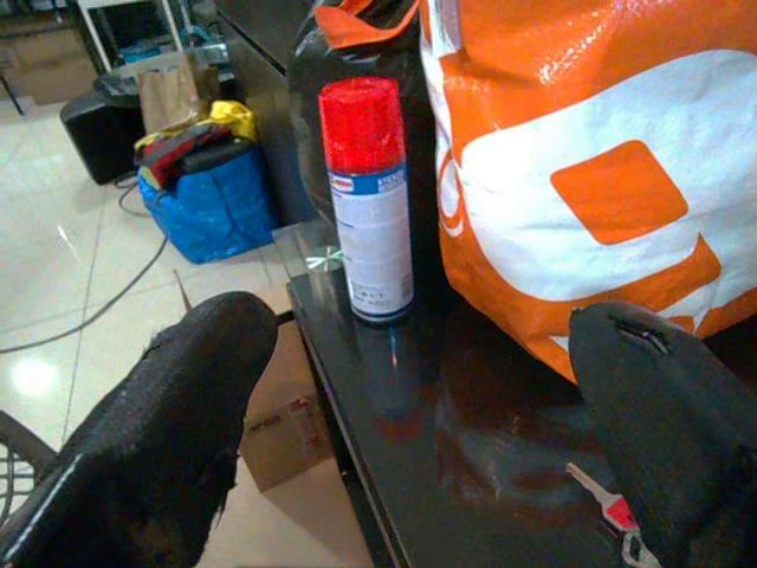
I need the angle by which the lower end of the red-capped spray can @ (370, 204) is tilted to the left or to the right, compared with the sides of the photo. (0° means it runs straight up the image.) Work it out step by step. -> Ends: lower (381, 321); upper (359, 78)
Result: Right by 5 degrees
